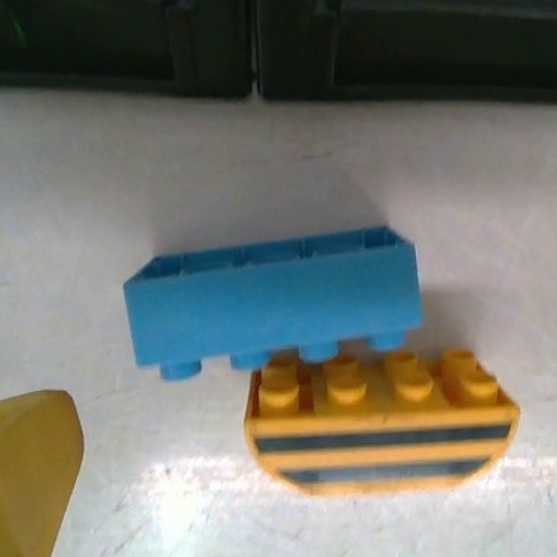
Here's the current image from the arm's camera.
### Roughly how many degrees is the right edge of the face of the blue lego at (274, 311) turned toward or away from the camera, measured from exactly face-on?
Toward by 1 degree.

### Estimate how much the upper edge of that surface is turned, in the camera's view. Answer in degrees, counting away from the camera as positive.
-16

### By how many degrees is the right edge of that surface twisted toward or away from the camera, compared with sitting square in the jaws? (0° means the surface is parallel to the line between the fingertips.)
Away by 6 degrees.

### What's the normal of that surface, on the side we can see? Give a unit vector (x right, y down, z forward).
(-0.01, 0.23, -0.97)

